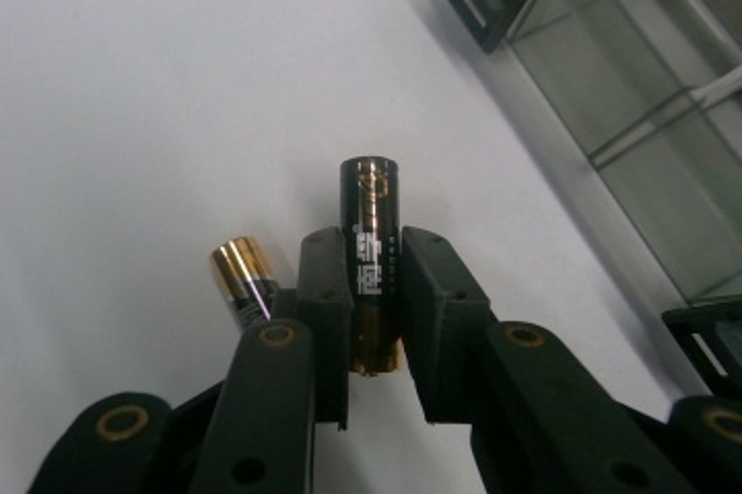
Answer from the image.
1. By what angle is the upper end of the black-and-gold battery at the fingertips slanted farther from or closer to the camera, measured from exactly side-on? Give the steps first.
Ends: upper x=368, y=156; lower x=378, y=373
Axis, lower to upper (right, down, forward): [-0.04, -1.00, 0.07]
Result: 2° farther from the camera
